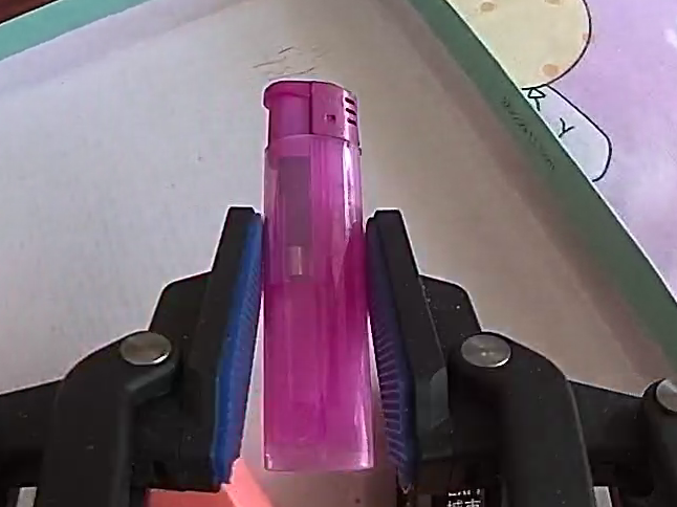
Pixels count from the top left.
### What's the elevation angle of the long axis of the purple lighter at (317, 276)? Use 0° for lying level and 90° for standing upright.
8°

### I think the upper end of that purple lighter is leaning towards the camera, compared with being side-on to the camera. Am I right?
nope

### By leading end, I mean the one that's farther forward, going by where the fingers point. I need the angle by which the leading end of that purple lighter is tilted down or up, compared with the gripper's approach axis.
40° up

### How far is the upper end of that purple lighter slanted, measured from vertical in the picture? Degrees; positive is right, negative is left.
-3

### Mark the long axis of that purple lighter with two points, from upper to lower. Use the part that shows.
(308, 78) and (325, 472)

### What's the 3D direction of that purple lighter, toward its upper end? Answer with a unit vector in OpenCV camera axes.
x=-0.06, y=-0.95, z=0.30

